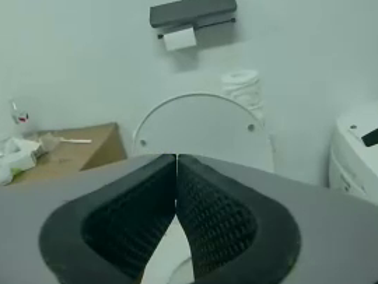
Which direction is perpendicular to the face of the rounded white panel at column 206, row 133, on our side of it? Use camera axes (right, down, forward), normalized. (-0.12, 0.42, -0.90)
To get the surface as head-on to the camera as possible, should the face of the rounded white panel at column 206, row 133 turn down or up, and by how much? Turn it up by 23 deg.
